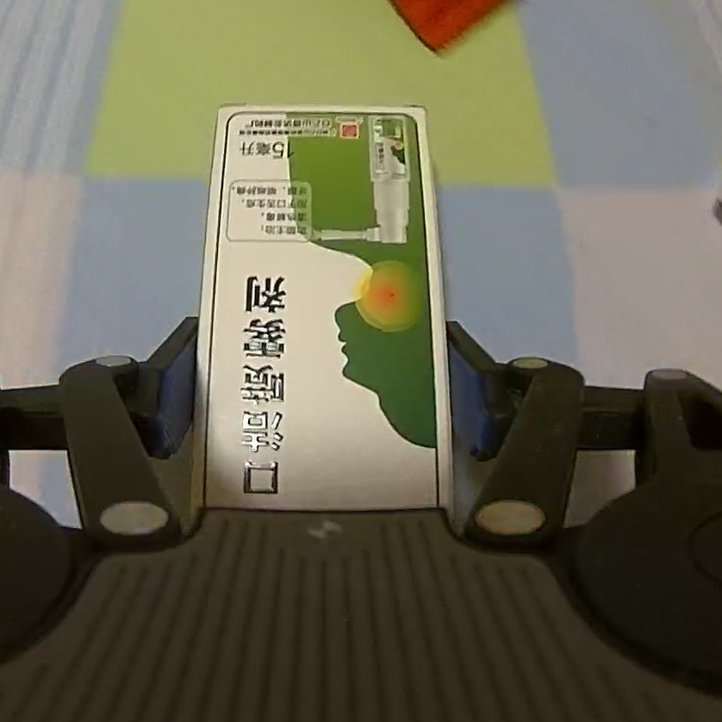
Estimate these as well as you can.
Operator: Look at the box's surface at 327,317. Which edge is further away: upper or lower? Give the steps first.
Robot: Normal (right, down, forward): (0.05, -0.24, -0.97)
Result: Upper
